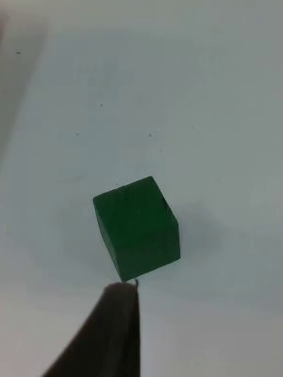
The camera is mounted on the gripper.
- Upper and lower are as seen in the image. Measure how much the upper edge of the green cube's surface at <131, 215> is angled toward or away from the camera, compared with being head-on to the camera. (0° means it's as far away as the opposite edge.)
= away from the camera by 34°
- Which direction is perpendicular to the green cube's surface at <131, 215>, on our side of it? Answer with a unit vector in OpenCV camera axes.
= x=-0.10, y=-0.60, z=-0.80
